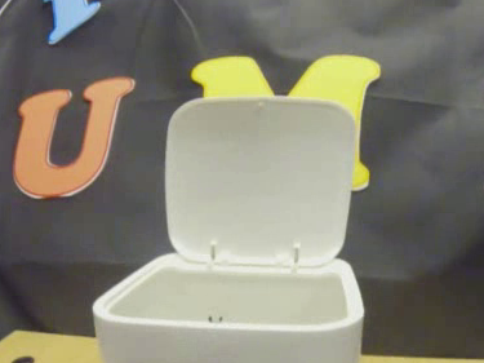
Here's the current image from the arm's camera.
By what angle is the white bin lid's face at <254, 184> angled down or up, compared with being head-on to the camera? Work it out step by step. Normal (right, down, forward): [-0.19, 0.09, -0.98]
Result: Down by 6°
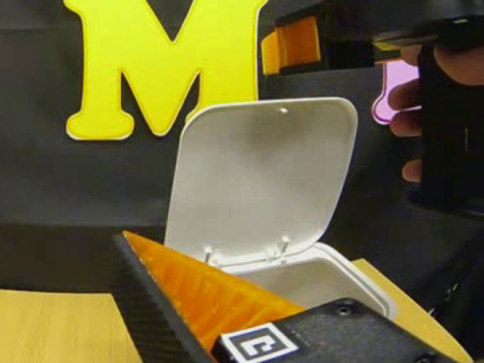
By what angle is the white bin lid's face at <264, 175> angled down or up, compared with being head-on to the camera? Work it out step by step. Normal (right, down, forward): [0.39, 0.38, -0.84]
Result: Down by 24°
